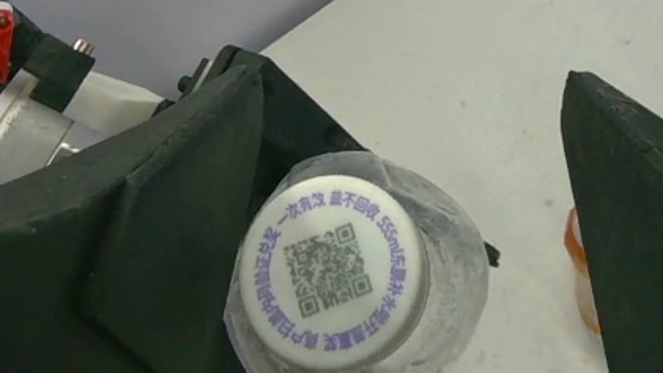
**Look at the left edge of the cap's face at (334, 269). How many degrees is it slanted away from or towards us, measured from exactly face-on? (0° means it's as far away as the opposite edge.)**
10 degrees away from us.

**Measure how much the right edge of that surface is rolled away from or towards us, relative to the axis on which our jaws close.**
4 degrees towards us.

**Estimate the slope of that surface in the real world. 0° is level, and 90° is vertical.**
14 degrees.

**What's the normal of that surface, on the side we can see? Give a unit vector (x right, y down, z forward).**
x=-0.18, y=-0.23, z=-0.96

